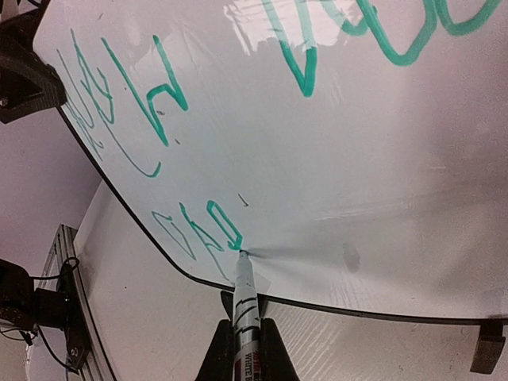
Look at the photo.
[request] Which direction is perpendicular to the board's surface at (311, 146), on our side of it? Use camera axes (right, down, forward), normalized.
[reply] x=-0.43, y=0.64, z=-0.63
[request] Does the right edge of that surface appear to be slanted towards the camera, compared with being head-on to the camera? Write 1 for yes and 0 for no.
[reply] 1
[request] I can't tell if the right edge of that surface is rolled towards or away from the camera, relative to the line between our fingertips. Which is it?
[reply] Towards.
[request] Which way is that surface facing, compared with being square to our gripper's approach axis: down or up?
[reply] Down.
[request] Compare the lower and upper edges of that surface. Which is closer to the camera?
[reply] Upper.
